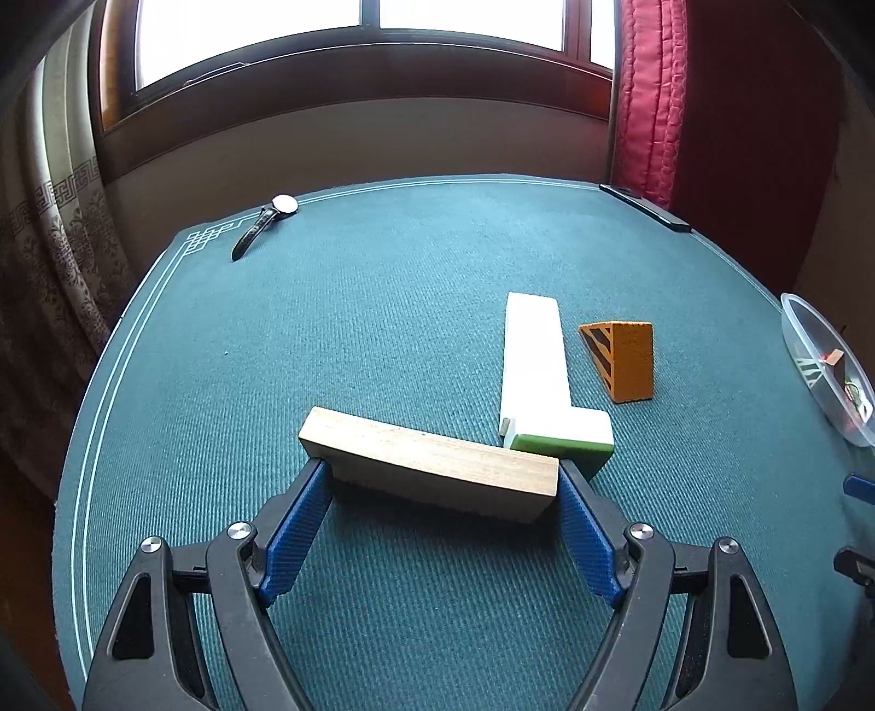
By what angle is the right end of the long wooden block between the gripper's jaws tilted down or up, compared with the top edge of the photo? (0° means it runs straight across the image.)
Down by 15°.
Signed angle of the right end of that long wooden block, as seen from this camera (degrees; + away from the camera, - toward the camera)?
-4
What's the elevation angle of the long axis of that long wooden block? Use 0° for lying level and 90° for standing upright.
4°.
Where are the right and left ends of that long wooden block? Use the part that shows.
(554,497) and (300,428)
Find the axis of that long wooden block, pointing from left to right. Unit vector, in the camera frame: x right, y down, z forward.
(0.97, 0.24, -0.11)
